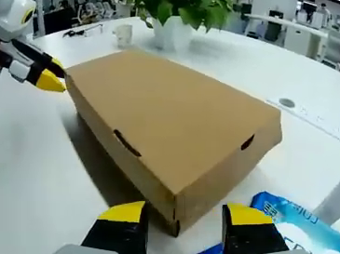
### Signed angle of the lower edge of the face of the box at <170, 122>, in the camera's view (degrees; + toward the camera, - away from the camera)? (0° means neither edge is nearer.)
53

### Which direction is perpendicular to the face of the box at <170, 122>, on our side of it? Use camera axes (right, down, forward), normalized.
x=-0.01, y=-0.78, z=-0.62

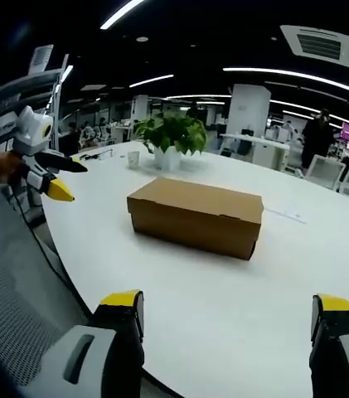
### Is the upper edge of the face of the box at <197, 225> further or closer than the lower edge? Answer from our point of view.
Closer.

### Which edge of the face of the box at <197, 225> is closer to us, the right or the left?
The right edge.

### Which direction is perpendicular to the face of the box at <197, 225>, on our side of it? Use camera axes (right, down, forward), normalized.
x=-0.43, y=0.43, z=-0.80

